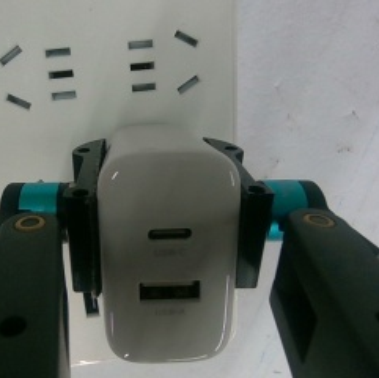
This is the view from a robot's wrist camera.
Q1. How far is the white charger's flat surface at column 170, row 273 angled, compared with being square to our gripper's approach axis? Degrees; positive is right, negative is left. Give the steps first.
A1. Normal (right, down, forward): x=0.17, y=0.33, z=-0.93
Fingers: x=-0.18, y=-0.31, z=0.93
Result: 0

